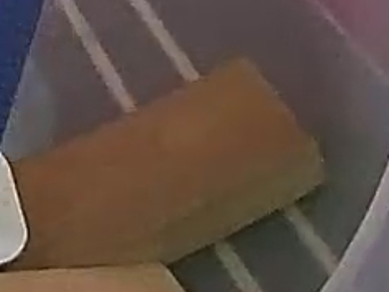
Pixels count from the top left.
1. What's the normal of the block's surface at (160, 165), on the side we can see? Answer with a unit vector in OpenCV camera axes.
x=-0.19, y=-0.47, z=-0.86
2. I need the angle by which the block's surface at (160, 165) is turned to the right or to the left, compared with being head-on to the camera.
To the left by 14 deg.
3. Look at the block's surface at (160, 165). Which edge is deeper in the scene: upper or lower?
The upper edge.
